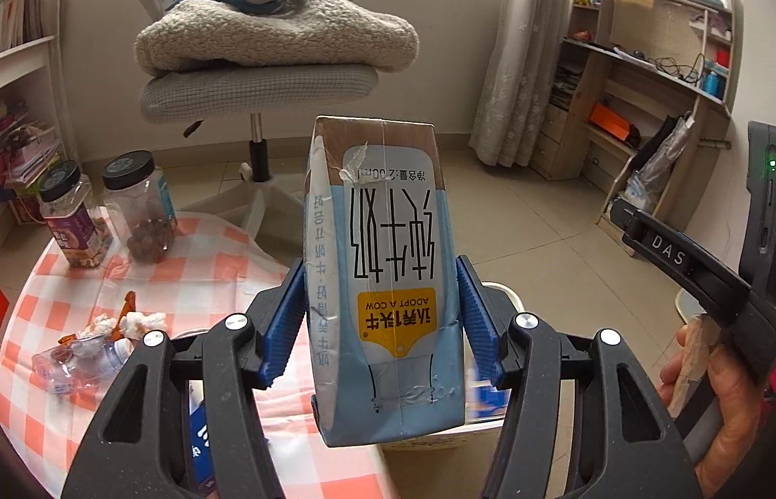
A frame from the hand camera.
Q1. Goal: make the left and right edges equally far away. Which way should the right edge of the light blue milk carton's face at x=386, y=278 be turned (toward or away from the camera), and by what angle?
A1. Turn it toward the camera by 14 degrees.

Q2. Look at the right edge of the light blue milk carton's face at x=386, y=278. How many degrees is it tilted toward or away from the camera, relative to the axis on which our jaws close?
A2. Away by 13 degrees.

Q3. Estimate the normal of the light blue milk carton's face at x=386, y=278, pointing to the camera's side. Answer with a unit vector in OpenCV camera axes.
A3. x=0.25, y=-0.15, z=-0.96

